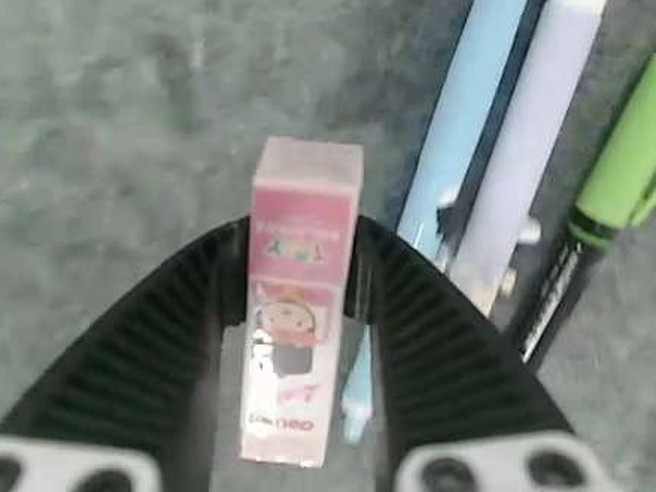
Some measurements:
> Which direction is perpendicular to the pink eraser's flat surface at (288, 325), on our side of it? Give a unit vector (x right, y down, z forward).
x=-0.04, y=0.52, z=-0.85
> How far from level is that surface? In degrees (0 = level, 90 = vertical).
5°
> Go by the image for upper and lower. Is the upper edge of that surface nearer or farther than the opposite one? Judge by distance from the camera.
nearer
